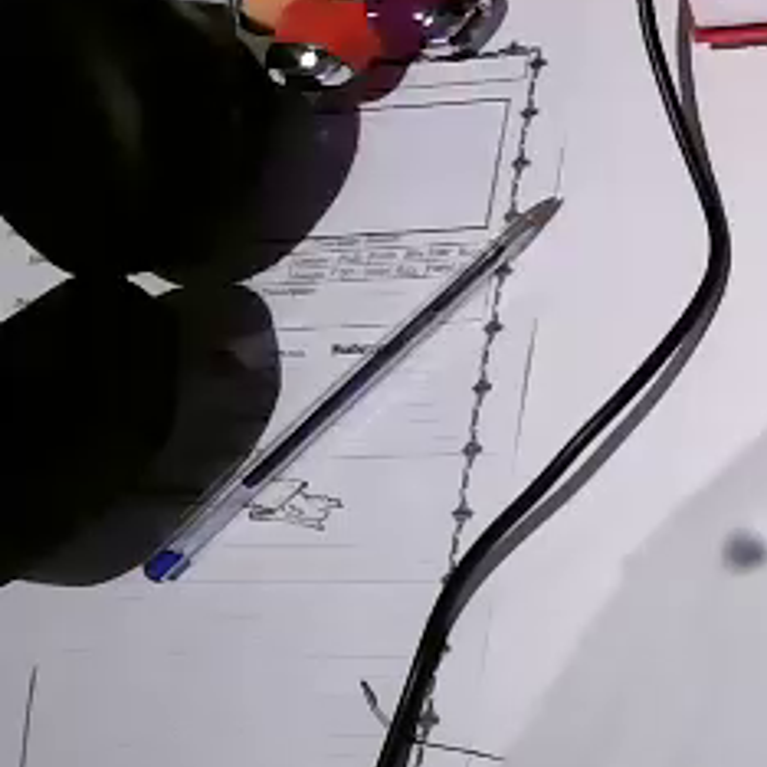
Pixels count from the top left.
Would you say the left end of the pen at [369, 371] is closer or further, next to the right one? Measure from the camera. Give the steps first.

Ends: left [149, 577]; right [556, 199]
Axis, right to left (right, down, forward): [-0.64, 0.67, 0.38]
Result: Further.

